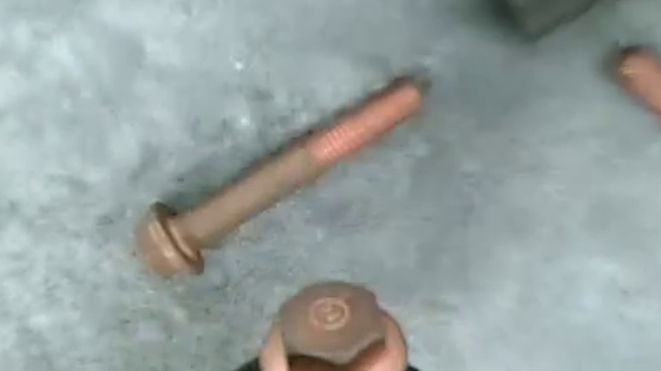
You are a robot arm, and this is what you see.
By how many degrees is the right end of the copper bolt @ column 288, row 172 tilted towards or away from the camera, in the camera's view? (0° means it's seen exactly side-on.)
towards by 5°
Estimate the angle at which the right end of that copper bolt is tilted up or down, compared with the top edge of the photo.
up by 32°
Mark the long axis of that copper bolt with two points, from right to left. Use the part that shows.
column 427, row 84 and column 146, row 262
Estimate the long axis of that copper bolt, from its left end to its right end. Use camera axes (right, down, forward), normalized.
(0.84, -0.53, -0.05)
